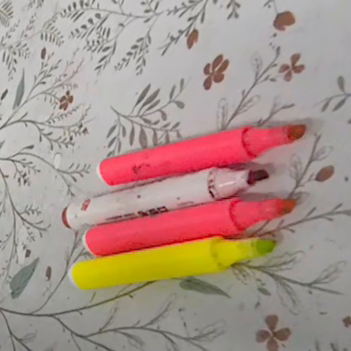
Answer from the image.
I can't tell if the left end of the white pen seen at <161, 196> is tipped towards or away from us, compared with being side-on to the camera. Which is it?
away

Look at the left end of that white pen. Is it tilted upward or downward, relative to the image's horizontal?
down

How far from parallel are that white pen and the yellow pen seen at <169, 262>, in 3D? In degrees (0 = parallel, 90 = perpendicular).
2 degrees

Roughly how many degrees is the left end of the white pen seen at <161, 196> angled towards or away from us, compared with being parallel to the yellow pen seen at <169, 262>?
1 degree away

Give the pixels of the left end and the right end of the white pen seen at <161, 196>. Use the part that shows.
<62, 217> and <268, 173>

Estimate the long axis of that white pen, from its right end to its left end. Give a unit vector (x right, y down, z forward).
(-0.78, 0.17, 0.60)

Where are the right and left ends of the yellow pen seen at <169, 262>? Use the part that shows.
<275, 245> and <71, 278>

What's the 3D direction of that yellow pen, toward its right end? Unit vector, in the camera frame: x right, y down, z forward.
(0.78, -0.21, -0.59)

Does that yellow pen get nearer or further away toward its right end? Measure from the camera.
nearer

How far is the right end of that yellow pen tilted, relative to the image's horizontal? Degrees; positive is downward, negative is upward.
-9

